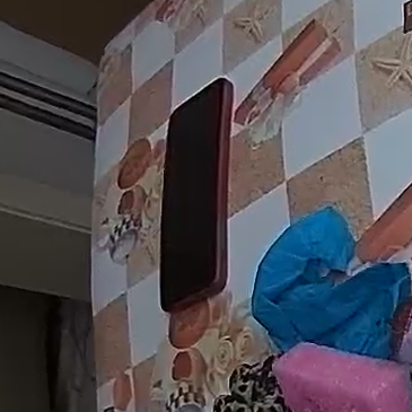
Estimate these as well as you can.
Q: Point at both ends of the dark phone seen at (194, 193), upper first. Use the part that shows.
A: (204, 77) and (192, 310)
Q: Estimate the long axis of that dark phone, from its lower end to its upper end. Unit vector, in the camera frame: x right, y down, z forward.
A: x=0.01, y=-0.93, z=0.38
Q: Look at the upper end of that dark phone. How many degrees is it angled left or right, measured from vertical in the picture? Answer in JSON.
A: {"direction": "right", "degrees": 3}
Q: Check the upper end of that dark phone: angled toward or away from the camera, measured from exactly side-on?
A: away
